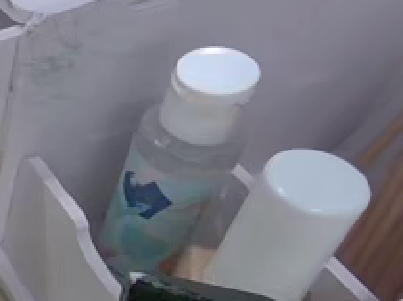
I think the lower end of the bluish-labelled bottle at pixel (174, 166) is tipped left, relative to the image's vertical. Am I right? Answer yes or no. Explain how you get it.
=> Ends: lower (123, 274); upper (228, 48)
Result: Yes
